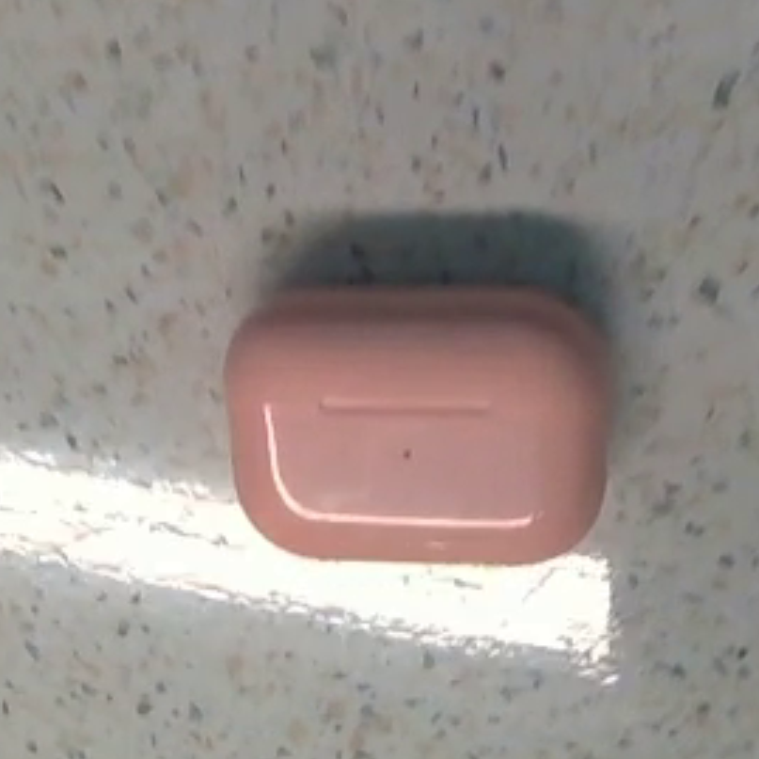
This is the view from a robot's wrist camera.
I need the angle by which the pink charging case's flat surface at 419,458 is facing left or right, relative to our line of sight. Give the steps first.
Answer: Normal (right, down, forward): [-0.16, 0.41, -0.90]
Result: 8 deg left.
